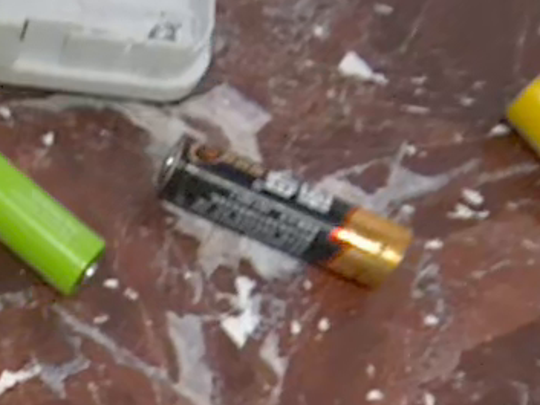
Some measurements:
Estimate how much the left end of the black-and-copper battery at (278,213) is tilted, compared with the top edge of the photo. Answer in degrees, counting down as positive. -22
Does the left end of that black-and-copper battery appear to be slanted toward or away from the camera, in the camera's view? toward
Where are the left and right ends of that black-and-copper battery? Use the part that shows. (160,166) and (402,262)
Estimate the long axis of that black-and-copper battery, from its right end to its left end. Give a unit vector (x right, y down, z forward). [-0.90, -0.40, -0.17]
